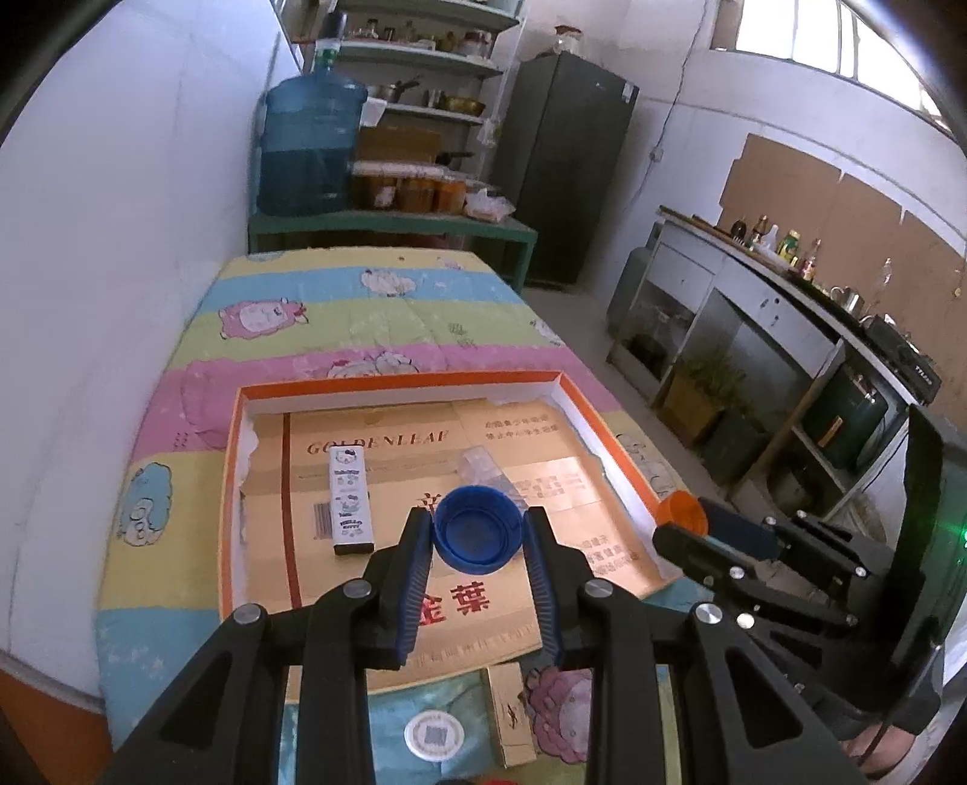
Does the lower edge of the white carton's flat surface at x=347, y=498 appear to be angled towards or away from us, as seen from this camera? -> Towards
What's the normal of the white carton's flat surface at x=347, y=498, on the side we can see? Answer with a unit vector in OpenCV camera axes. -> x=0.27, y=-0.74, z=-0.62
